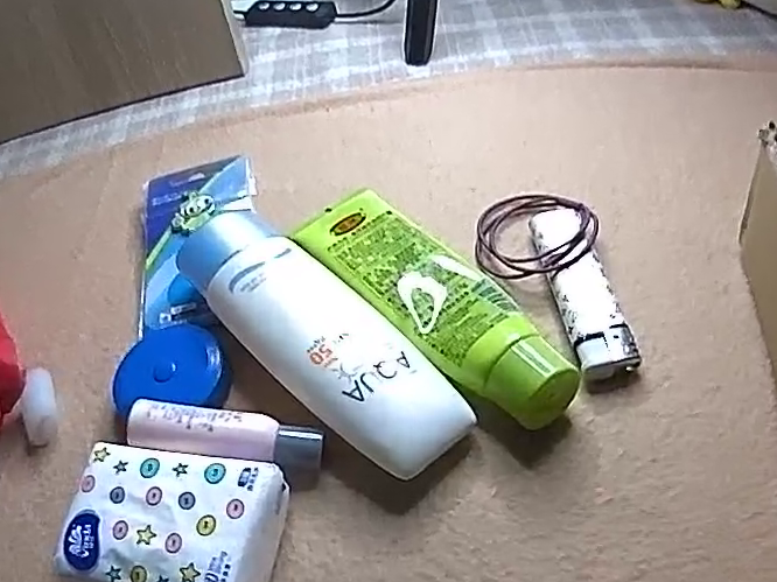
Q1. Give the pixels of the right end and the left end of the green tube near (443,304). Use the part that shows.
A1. (561,414) and (321,198)

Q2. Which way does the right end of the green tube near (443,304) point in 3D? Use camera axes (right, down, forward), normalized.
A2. [0.51, 0.48, -0.71]

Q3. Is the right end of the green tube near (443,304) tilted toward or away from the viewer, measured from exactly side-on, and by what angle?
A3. toward by 44°

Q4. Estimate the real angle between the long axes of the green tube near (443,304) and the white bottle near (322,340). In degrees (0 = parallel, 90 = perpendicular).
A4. 16°

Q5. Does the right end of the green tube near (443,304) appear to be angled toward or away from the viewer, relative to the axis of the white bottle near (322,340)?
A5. toward

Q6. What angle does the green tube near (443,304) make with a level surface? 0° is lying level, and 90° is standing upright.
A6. 8°

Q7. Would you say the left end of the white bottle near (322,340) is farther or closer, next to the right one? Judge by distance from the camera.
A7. farther

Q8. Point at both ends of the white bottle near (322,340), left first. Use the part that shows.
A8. (202,221) and (442,460)

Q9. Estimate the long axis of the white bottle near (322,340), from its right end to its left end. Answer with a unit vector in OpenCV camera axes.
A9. [-0.65, -0.58, 0.50]

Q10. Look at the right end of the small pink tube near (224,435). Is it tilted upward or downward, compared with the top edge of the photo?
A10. down

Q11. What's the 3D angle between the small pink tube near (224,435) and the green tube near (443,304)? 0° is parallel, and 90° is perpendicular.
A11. 57°

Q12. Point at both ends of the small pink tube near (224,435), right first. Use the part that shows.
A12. (322,451) and (127,419)

